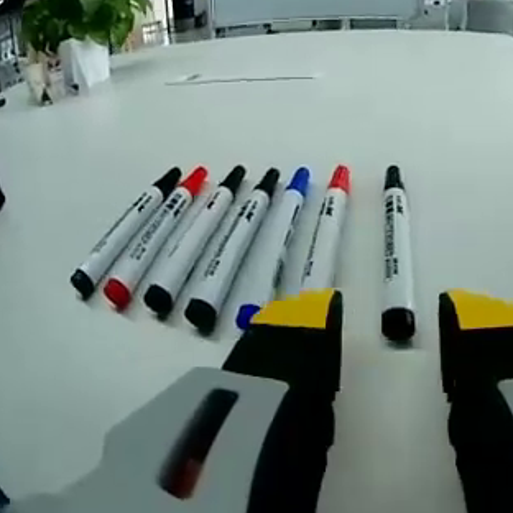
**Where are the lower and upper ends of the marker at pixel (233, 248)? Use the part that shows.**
(194, 327) and (276, 169)

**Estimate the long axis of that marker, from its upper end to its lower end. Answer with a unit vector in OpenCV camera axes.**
[-0.31, 0.69, -0.65]

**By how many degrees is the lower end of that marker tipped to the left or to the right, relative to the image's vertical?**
Left by 27 degrees.

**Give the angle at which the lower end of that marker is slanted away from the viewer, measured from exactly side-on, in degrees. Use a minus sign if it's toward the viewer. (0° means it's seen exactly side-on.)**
-43

